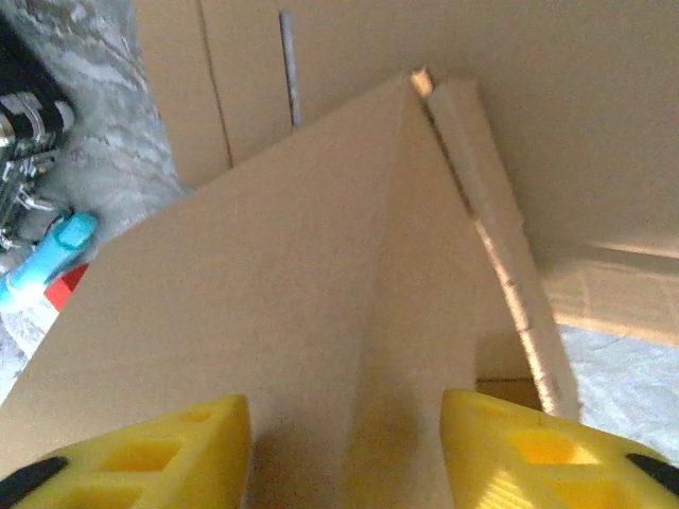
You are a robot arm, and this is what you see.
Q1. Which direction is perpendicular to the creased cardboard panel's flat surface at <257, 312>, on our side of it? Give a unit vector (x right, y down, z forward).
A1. (-0.59, -0.54, -0.60)

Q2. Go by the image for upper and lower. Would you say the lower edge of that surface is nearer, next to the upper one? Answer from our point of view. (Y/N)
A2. Y

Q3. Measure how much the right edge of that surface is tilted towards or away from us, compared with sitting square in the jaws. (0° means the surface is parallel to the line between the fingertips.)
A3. 35° towards

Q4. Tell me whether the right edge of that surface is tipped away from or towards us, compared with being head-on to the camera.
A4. towards

